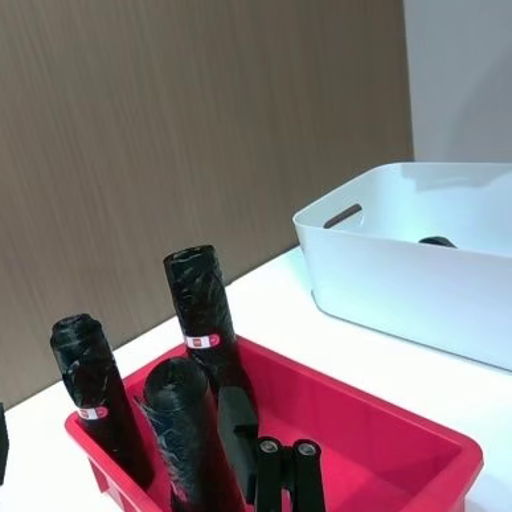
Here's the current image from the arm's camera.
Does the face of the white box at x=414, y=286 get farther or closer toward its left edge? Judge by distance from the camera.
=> farther
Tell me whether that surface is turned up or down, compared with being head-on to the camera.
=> down
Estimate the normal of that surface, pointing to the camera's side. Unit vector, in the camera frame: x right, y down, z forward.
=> (-0.65, 0.48, -0.58)
